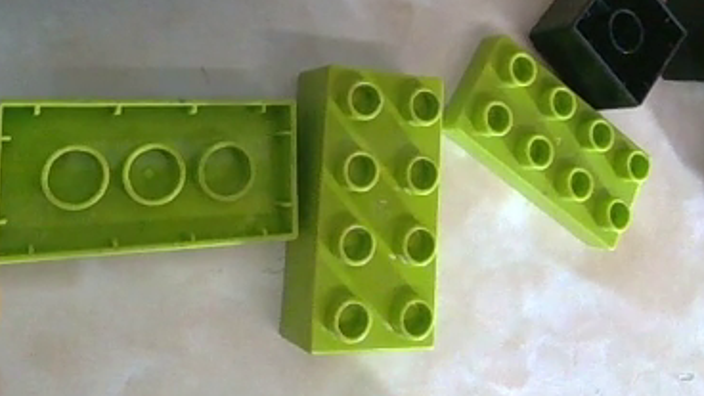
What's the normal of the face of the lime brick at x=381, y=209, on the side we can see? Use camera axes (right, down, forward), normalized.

x=0.43, y=0.04, z=-0.90

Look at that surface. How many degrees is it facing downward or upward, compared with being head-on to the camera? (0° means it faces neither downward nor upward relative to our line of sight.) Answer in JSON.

{"direction": "down", "degrees": 3}

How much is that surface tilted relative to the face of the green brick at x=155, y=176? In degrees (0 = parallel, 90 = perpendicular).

2°

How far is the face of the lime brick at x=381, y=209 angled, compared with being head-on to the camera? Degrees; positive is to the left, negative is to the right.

-27

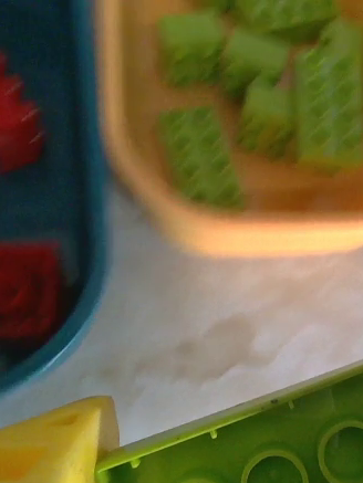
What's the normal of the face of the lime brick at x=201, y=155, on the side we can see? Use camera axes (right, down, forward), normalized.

x=0.05, y=-0.38, z=-0.92

